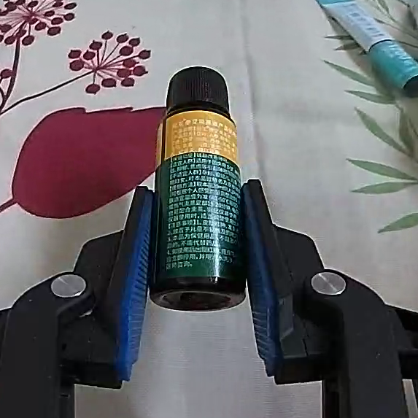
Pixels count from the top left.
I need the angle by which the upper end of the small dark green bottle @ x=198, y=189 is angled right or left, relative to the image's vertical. 0°.
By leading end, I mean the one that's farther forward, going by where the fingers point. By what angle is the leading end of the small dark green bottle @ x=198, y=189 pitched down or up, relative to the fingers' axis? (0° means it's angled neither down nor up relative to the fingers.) Up by 32°.
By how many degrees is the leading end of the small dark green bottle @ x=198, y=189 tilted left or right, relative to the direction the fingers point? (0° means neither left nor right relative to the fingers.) 0°.
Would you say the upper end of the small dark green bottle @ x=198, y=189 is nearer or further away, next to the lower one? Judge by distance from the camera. Further away.
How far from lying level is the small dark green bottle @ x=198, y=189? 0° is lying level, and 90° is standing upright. 2°.
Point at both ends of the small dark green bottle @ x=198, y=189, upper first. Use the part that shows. x=198, y=67 and x=199, y=310
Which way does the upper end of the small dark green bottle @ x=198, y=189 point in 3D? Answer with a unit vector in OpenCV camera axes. x=-0.02, y=-0.89, z=0.45
